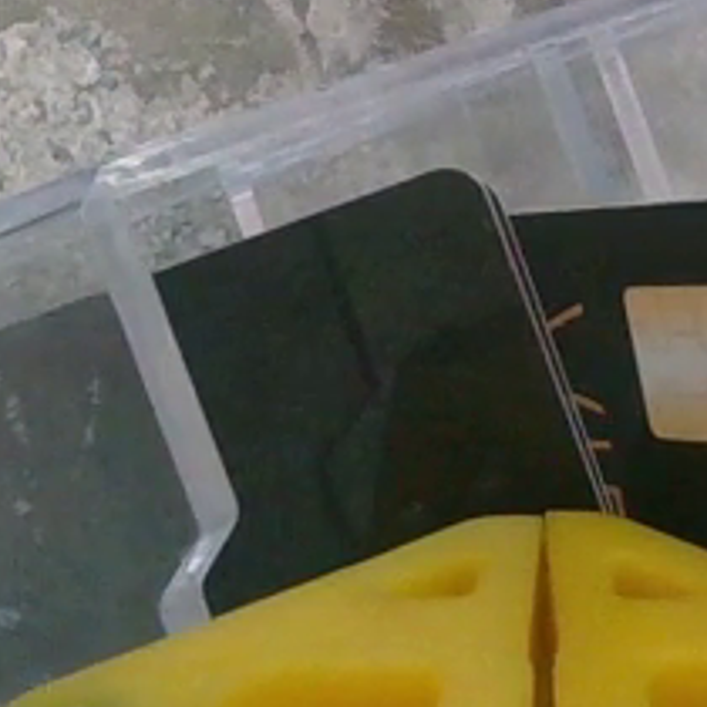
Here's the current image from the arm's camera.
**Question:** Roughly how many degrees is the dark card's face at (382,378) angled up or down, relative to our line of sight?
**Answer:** 16° down.

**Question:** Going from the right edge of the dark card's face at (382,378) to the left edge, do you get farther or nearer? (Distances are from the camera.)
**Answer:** Farther.

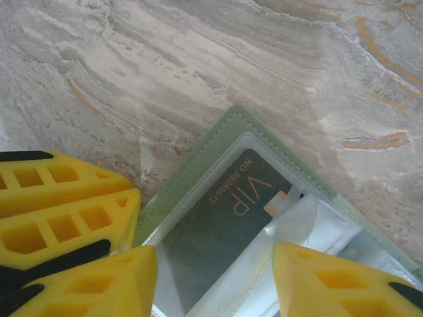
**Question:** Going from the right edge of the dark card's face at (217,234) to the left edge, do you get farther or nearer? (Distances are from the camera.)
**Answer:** Farther.

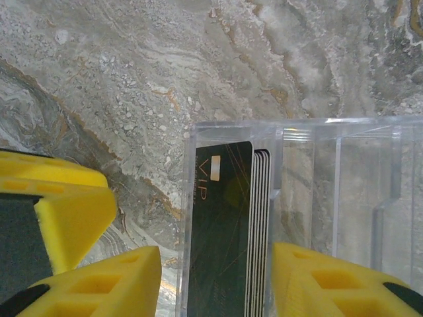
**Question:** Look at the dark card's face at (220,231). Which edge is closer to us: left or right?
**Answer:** Right.

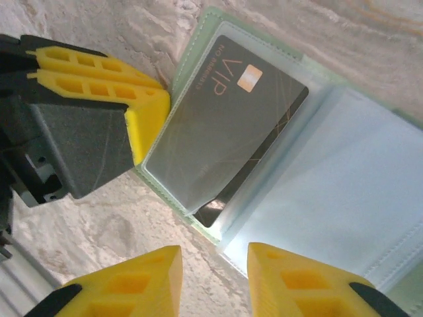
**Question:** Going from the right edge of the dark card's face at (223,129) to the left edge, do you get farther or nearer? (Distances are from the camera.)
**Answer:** Farther.

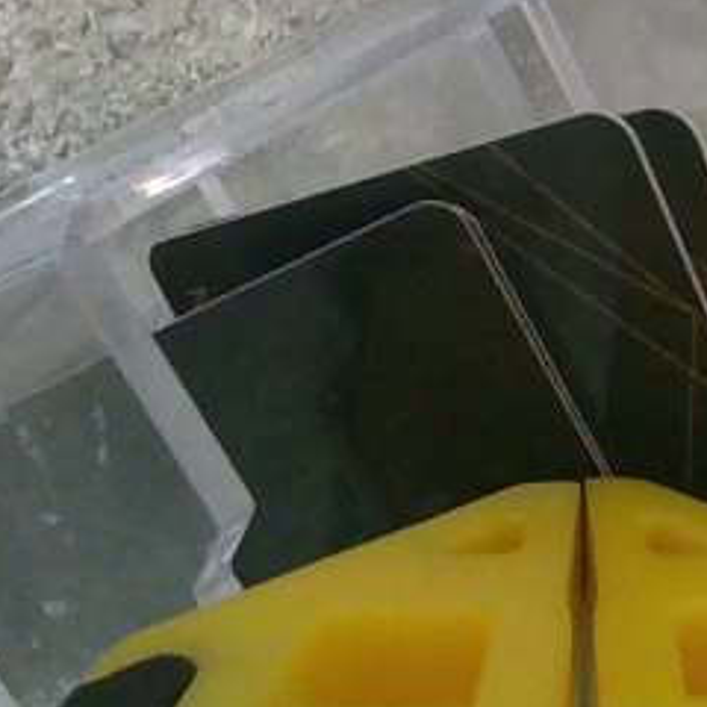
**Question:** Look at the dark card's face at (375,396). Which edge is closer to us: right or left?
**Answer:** Right.

